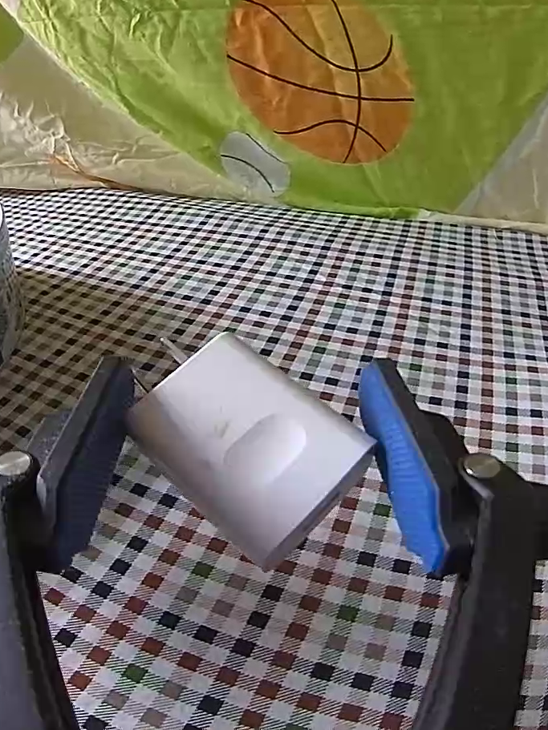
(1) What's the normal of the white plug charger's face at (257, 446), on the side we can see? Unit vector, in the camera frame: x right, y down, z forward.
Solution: x=-0.10, y=-0.48, z=-0.87
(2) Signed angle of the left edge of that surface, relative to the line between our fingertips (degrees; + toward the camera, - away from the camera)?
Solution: -9
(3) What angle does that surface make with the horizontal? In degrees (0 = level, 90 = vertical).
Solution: 21 deg
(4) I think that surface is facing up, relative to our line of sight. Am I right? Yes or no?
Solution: yes
